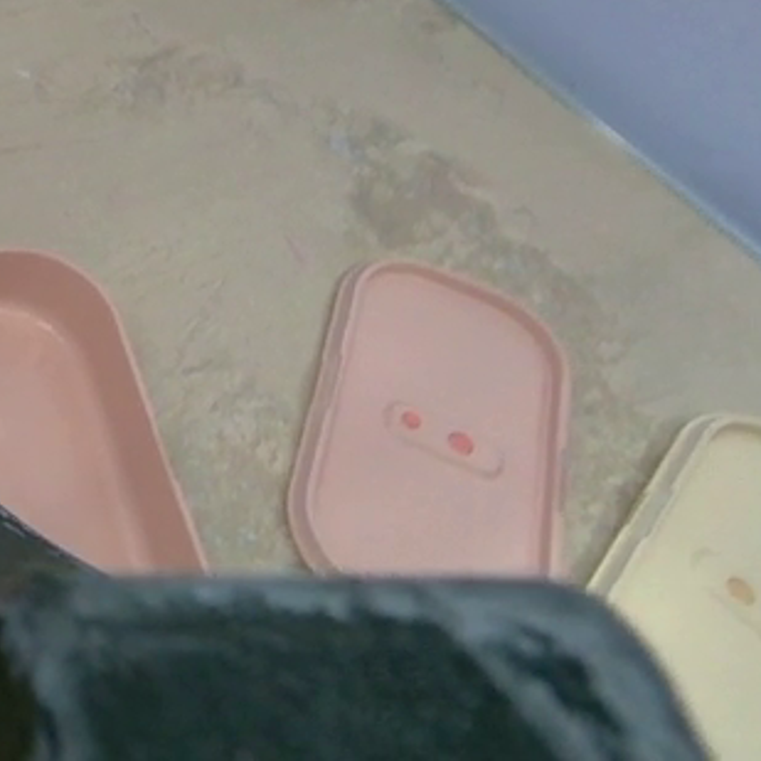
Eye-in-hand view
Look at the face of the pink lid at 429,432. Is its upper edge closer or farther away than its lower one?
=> farther away
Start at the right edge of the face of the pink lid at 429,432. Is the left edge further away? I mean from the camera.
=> no
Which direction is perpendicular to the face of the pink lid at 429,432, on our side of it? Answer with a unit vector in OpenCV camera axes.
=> (0.45, -0.51, -0.73)
